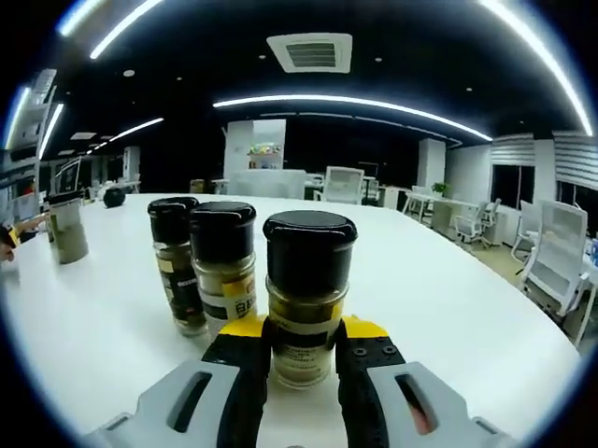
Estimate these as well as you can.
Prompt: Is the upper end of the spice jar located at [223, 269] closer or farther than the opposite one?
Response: Closer

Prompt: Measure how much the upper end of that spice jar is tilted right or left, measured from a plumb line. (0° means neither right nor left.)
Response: 3 deg right

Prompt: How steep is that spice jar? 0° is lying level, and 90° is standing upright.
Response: 86 deg

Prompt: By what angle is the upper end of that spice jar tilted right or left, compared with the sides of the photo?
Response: 3 deg left

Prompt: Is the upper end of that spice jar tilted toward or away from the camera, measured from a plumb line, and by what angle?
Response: 3 deg away

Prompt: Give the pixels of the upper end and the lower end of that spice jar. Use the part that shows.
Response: [223, 201] and [230, 337]

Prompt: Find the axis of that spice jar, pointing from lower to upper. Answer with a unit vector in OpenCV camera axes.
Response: x=0.09, y=-0.98, z=-0.19

